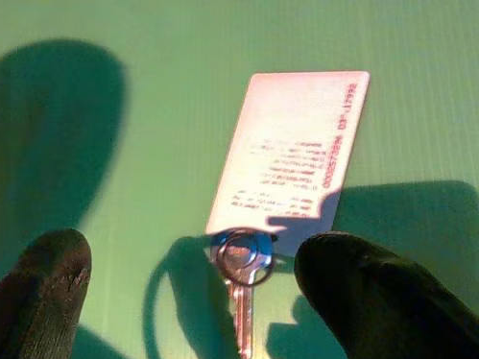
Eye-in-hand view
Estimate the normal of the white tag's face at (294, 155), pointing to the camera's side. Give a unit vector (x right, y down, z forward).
[-0.29, -0.34, -0.90]
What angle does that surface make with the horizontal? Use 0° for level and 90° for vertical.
0°.
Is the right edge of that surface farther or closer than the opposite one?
Closer.
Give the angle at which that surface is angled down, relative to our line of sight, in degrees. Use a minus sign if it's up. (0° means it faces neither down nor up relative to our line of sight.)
-23
